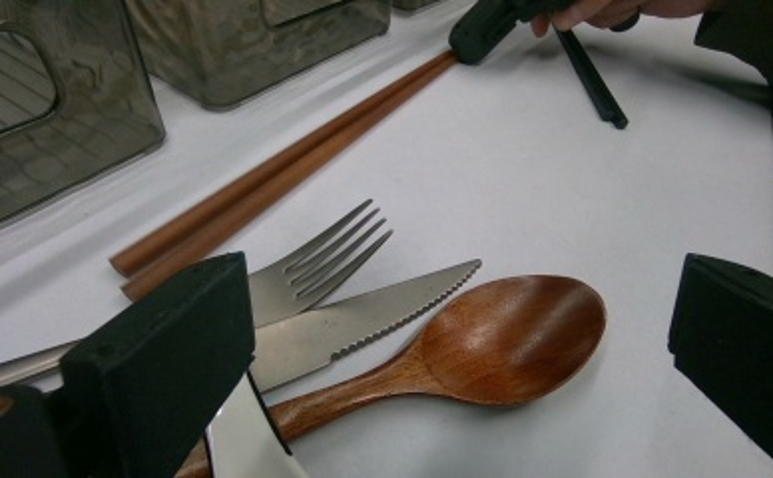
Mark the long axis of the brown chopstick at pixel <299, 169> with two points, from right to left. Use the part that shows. <453, 55> and <129, 296>
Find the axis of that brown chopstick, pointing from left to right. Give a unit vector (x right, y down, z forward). [0.53, -0.59, 0.61]
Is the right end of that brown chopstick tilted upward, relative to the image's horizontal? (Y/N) Y
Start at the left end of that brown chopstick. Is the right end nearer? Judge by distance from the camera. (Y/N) N
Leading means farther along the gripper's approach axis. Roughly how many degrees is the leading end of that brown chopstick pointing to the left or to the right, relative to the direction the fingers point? 31° to the right
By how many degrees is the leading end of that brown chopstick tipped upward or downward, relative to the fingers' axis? 24° upward
